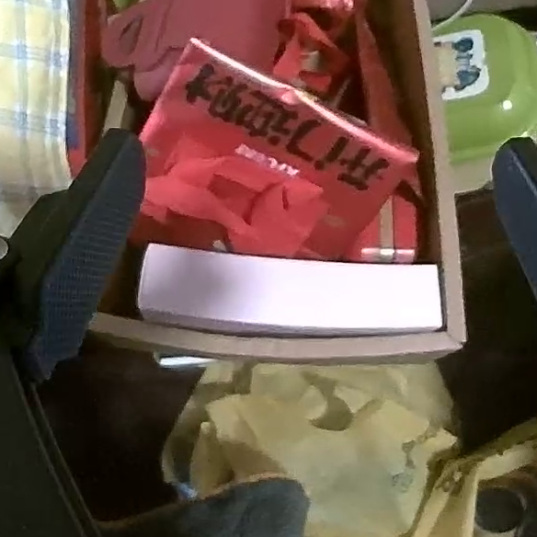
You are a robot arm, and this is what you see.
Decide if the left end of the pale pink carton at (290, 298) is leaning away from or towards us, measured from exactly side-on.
towards

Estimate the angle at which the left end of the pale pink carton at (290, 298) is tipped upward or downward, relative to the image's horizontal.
up by 4 deg

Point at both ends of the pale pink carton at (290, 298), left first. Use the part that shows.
(138, 280) and (443, 300)

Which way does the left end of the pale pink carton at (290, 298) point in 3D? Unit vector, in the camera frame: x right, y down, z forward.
(-0.99, -0.08, -0.10)

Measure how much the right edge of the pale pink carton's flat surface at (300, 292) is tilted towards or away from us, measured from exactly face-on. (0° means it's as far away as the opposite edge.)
away by 10 deg

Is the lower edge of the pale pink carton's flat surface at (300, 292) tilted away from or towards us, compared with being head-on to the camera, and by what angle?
towards by 8 deg

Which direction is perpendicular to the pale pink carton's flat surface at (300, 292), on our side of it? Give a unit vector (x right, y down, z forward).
(0.12, -0.17, -0.98)

